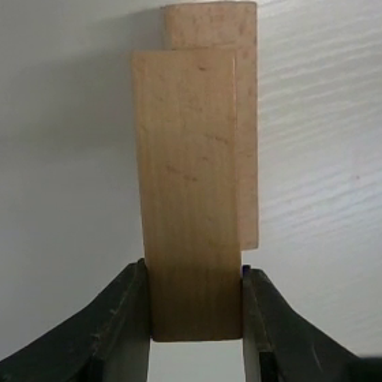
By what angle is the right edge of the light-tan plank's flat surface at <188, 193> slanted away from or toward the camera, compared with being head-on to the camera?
3° toward.
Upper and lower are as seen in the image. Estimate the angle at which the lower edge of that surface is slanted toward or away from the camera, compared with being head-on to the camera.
13° away.
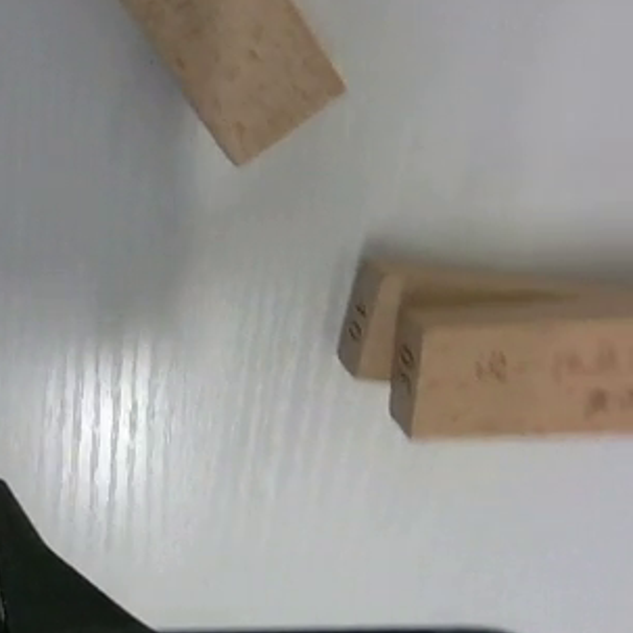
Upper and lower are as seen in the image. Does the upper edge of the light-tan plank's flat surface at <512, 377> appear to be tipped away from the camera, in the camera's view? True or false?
False.
